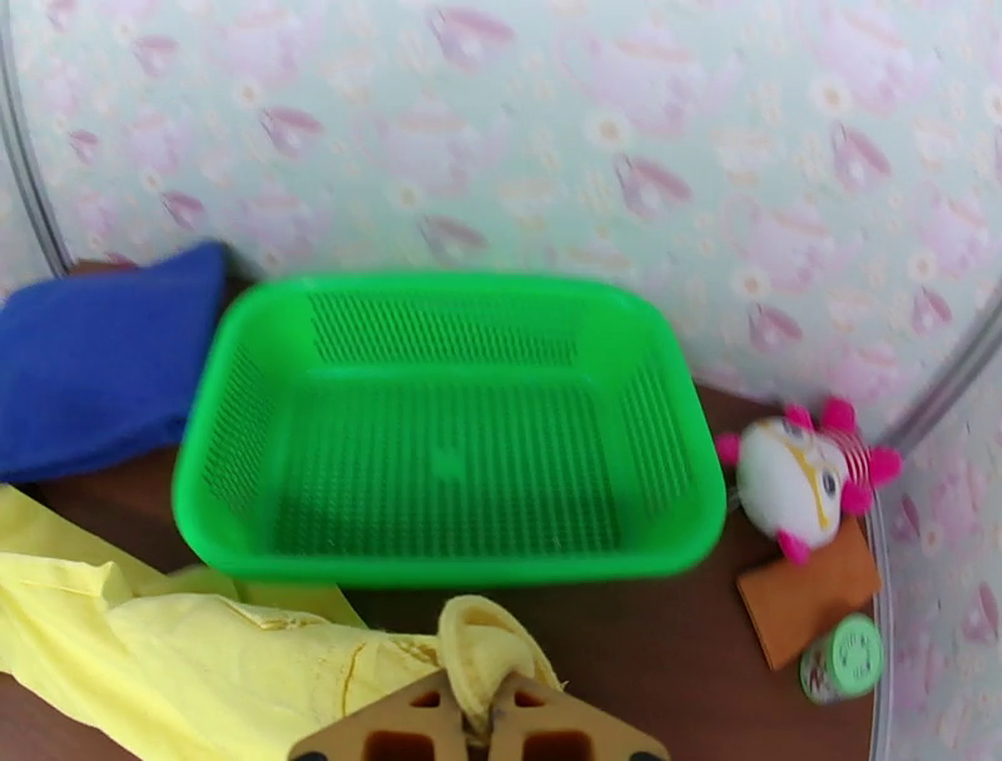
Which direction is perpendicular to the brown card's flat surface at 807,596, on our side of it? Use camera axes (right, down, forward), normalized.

x=0.10, y=-0.52, z=-0.85

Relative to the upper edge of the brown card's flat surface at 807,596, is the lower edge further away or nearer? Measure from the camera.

nearer

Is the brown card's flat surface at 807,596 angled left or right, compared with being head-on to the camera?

right

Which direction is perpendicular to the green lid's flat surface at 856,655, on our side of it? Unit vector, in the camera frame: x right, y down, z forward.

x=0.11, y=-0.56, z=-0.82

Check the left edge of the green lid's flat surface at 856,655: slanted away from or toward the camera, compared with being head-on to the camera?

toward

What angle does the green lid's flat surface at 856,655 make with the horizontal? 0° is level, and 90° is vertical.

3°

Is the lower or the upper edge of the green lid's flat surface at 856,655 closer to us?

lower

